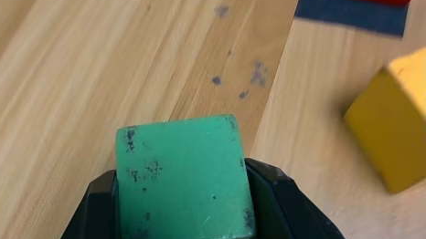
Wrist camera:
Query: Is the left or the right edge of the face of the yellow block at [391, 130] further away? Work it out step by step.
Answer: Normal (right, down, forward): (-0.92, 0.32, -0.23)
Result: left
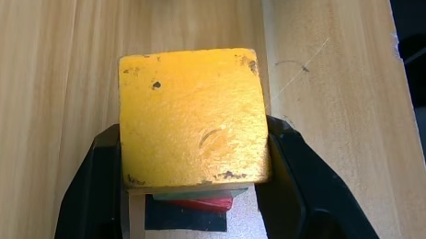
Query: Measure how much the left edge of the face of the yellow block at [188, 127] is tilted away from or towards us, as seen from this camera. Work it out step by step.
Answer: Normal (right, down, forward): (0.10, -0.26, -0.96)
Result: towards by 2°
